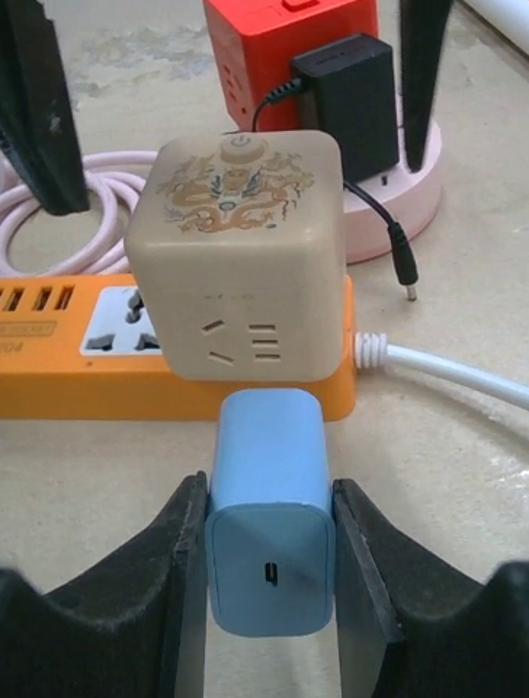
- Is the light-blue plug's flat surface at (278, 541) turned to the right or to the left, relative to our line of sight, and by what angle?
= 0 degrees
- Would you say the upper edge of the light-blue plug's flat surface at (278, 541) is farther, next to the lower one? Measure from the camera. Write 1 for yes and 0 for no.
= 0
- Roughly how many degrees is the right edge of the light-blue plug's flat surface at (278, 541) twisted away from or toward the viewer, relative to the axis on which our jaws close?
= away by 1 degree
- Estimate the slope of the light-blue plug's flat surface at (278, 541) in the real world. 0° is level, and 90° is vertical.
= 68 degrees
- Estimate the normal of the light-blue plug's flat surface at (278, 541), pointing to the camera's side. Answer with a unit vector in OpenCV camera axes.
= (-0.01, 0.47, -0.88)
